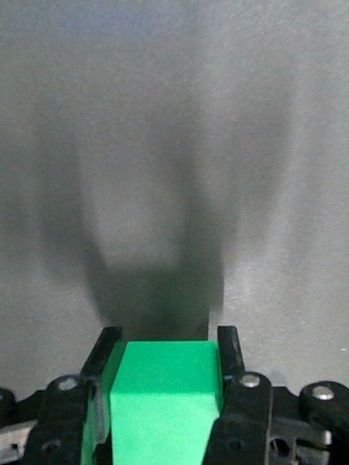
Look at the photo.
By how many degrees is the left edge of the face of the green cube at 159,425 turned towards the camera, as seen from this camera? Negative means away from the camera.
-7
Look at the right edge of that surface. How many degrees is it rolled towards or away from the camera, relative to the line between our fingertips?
1° towards the camera
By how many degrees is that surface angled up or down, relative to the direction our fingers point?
5° down
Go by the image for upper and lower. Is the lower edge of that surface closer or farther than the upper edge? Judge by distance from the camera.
farther
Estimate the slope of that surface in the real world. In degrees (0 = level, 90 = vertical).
10°
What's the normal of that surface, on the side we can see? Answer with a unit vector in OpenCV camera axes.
x=-0.08, y=0.22, z=-0.97
